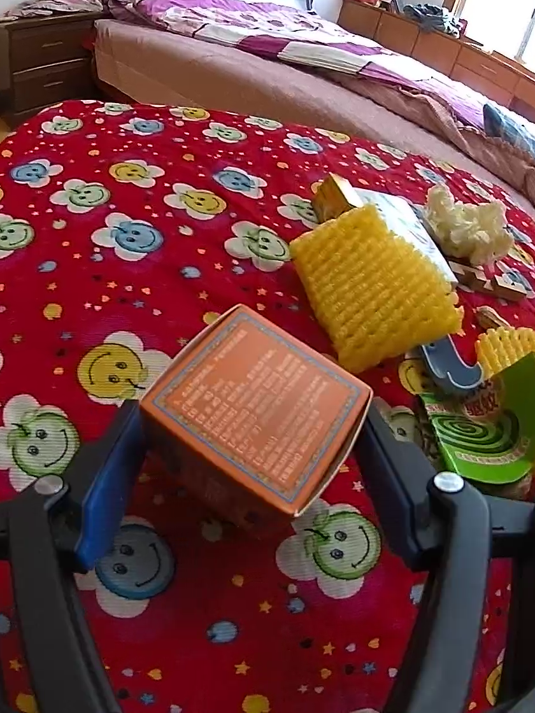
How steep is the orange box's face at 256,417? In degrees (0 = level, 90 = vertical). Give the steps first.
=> Normal (right, down, forward): [0.18, -0.51, -0.84]
Up: [0.23, -0.56, -0.79]
Result: 5 degrees
